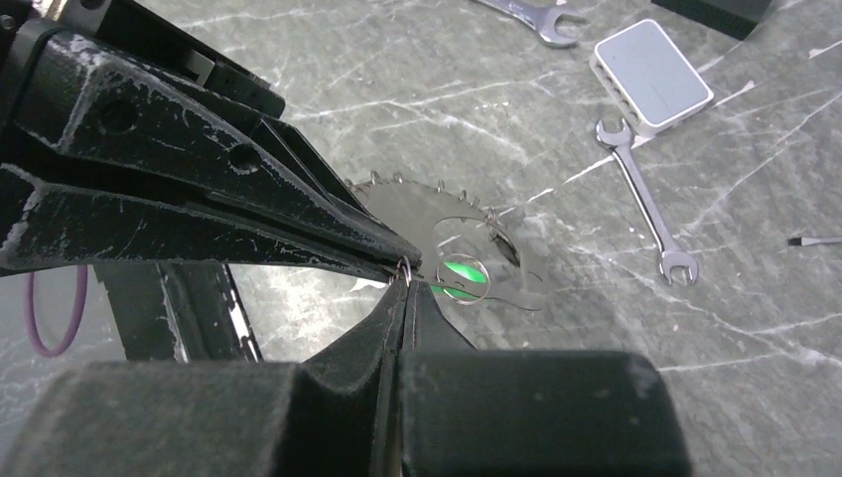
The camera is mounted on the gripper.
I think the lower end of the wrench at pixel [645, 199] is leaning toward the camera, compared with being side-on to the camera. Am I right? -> yes
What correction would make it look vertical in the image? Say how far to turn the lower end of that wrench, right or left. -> turn it left by 25 degrees
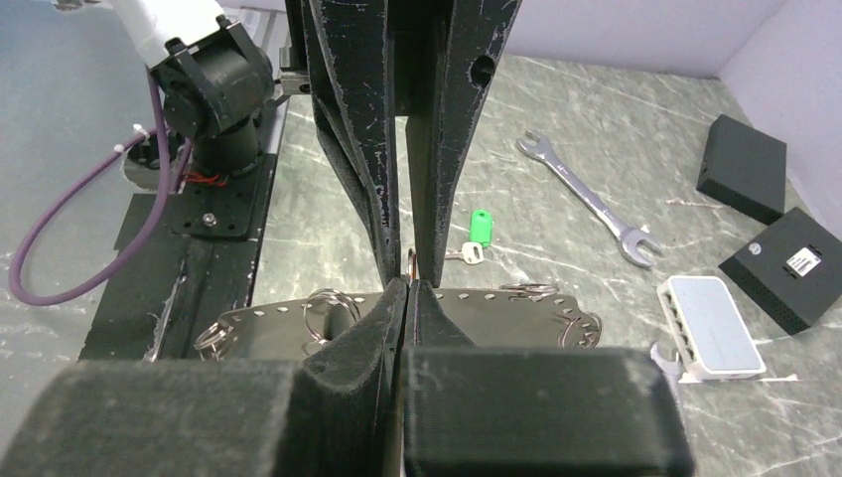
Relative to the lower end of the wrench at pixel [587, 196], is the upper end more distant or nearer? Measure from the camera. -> more distant
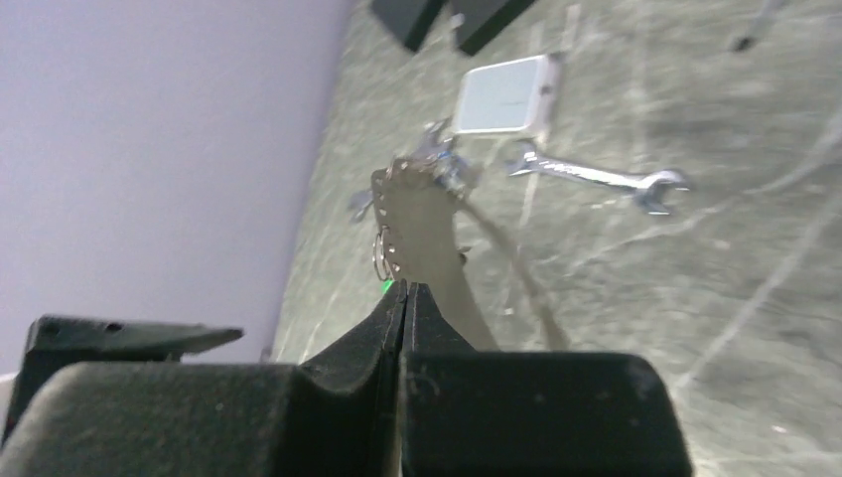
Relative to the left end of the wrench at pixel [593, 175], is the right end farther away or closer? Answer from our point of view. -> closer
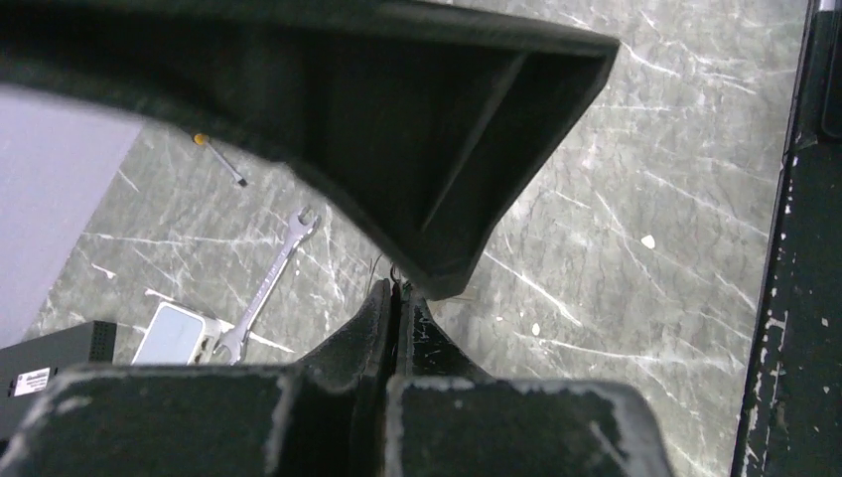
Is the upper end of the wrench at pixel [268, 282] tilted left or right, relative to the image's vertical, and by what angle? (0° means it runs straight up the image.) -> right by 30 degrees
